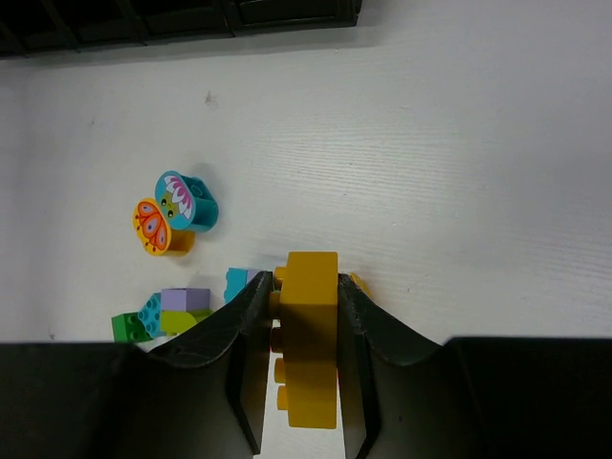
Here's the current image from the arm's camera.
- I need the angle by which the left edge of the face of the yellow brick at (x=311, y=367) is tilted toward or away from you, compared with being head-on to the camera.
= 6 degrees away from me
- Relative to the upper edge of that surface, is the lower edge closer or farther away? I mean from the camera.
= farther away
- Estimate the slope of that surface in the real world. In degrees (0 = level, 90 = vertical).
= 36 degrees
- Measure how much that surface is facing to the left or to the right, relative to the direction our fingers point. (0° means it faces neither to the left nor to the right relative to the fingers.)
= 5 degrees to the left
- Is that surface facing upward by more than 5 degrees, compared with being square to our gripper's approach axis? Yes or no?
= yes
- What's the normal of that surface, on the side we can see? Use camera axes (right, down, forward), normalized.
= x=-0.09, y=0.41, z=-0.91
